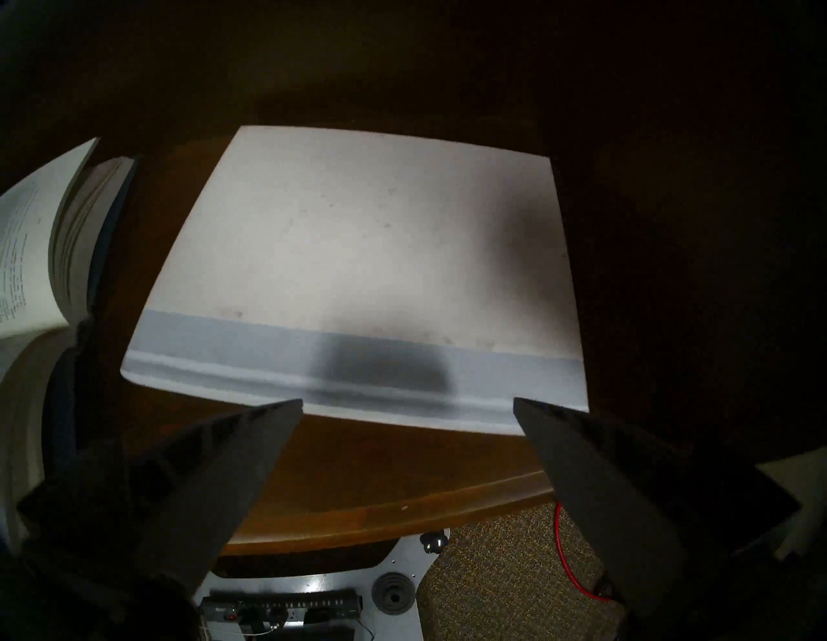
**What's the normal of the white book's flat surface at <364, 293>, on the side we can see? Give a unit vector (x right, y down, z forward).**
x=0.08, y=-0.40, z=-0.91

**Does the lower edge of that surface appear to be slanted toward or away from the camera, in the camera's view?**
Toward

